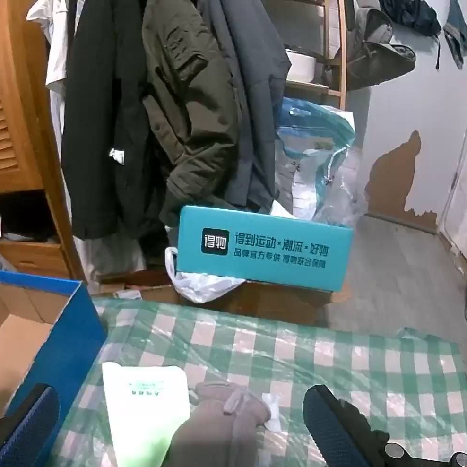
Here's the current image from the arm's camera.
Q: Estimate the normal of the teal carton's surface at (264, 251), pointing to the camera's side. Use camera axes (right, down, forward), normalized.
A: x=-0.03, y=0.22, z=-0.98
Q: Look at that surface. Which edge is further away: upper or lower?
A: Lower
